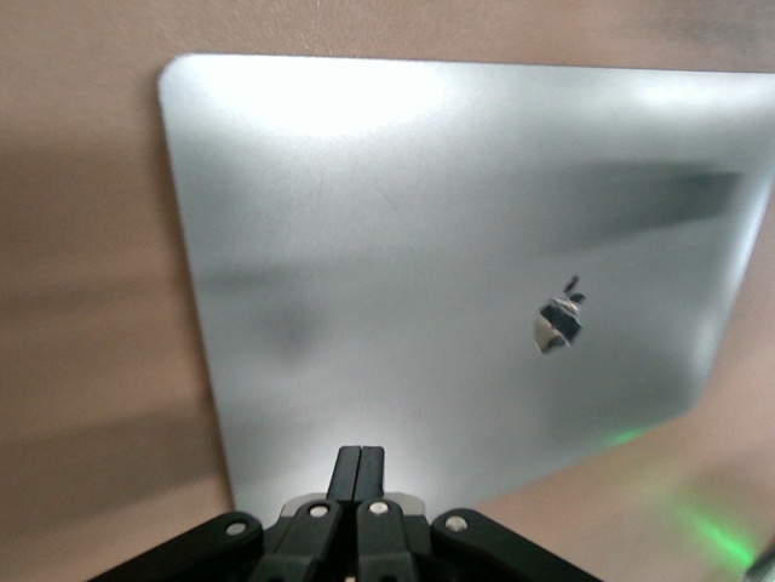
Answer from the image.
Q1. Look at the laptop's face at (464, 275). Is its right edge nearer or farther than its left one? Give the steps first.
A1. Normal (right, down, forward): [0.44, 0.35, -0.83]
Result: farther

